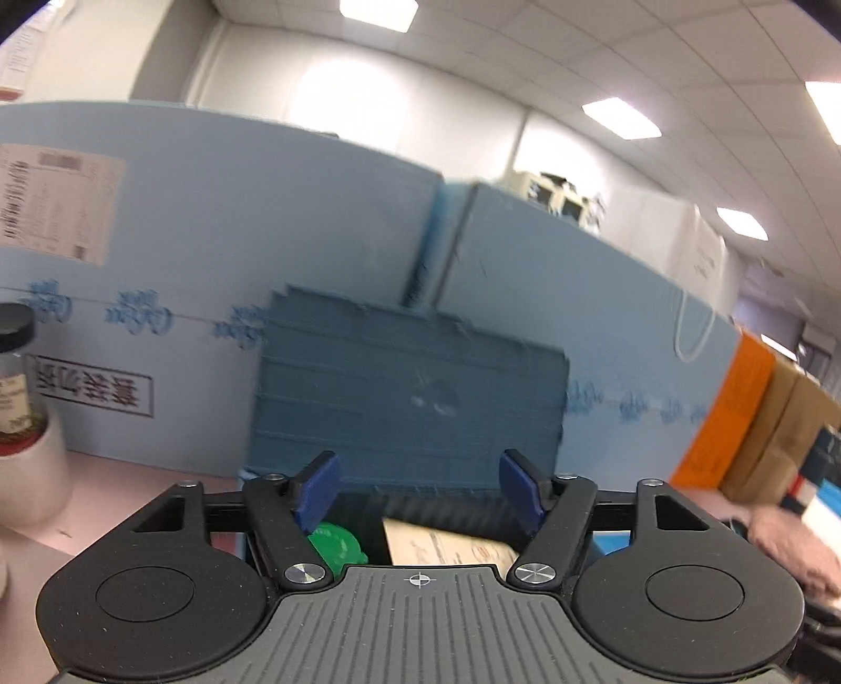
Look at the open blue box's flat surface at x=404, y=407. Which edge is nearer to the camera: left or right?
Left.
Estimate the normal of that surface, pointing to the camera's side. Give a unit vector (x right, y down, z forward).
(0.41, -0.05, -0.91)
